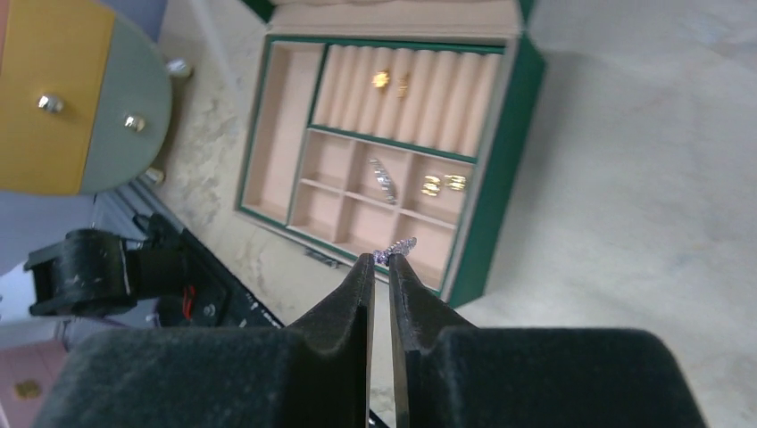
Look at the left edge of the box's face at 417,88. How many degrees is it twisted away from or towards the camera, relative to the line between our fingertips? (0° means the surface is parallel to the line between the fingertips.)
37° away.
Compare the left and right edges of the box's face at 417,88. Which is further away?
Left.
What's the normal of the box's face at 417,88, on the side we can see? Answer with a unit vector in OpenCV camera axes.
(-0.62, 0.12, -0.78)
